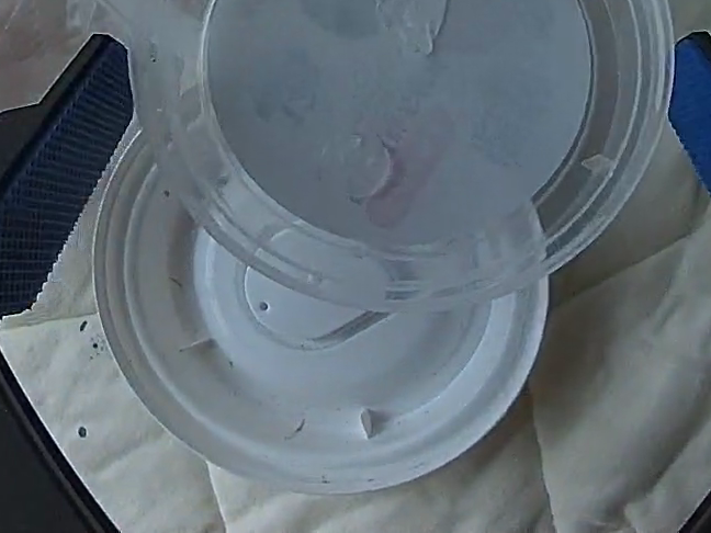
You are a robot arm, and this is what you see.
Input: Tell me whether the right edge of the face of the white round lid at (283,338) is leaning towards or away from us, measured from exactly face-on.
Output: Towards us
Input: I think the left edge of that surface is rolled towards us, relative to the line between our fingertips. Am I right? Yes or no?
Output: No
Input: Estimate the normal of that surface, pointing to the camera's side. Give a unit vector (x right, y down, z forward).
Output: [-0.30, 0.05, -0.95]
